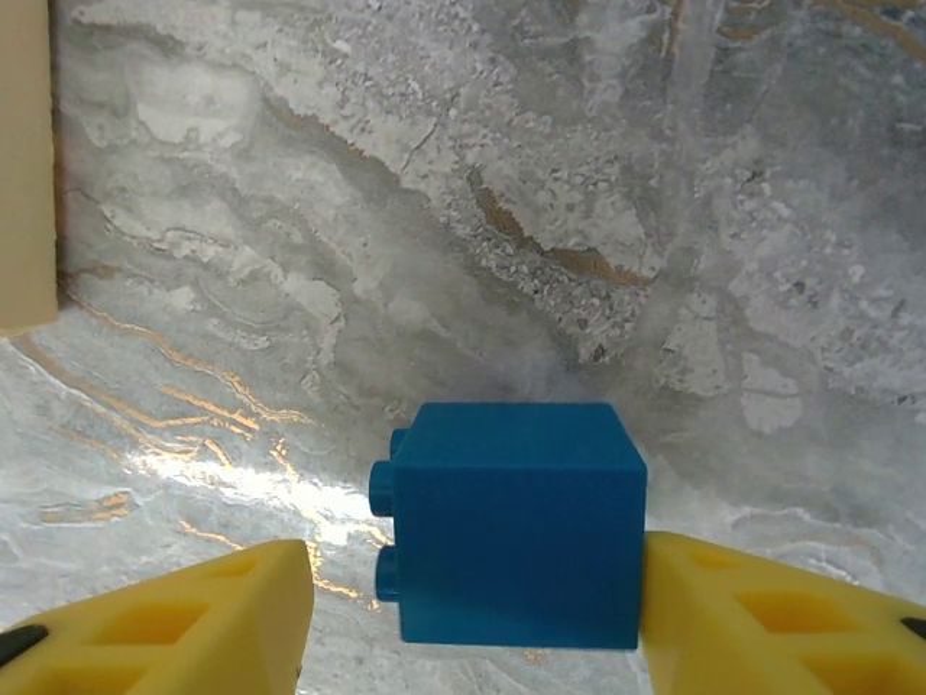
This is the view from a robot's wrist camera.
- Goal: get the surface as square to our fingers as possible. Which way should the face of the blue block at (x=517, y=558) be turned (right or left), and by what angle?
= turn it right by 2°
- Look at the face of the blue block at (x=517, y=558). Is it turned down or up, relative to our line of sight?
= down
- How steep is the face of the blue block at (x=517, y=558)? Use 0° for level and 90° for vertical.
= 3°
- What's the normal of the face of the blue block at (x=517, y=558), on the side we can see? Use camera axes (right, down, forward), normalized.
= x=-0.05, y=0.17, z=-0.99
